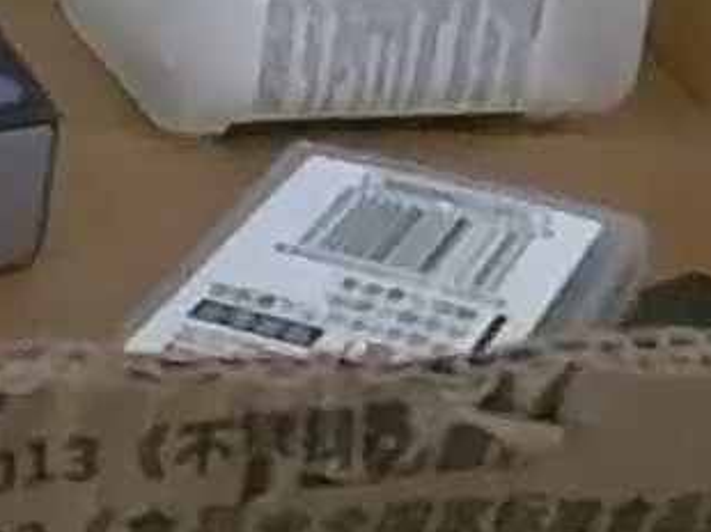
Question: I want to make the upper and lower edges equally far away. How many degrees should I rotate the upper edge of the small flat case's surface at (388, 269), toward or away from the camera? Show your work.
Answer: Normal (right, down, forward): x=-0.05, y=-0.84, z=-0.54
Result: Turn it toward the camera by 57 deg

